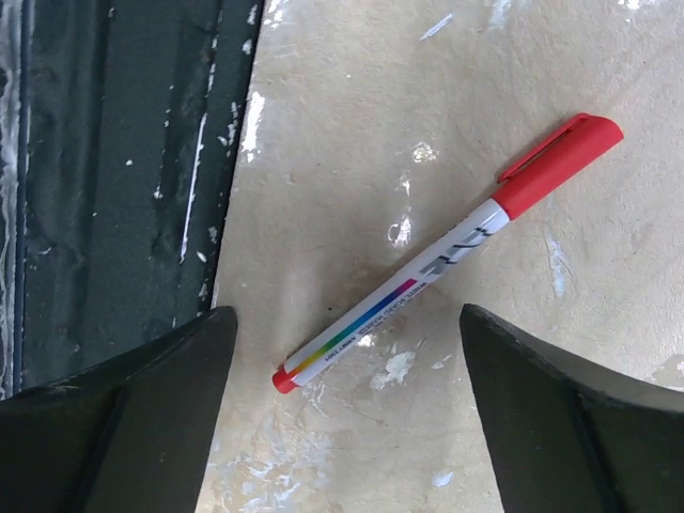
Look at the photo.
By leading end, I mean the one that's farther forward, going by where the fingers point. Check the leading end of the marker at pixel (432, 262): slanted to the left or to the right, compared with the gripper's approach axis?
right
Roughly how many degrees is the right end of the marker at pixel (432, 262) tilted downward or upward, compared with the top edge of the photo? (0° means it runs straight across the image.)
up by 39°
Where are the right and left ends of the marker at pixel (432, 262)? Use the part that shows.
(609, 117) and (276, 388)
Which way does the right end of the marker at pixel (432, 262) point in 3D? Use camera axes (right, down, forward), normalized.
(0.75, -0.64, -0.17)
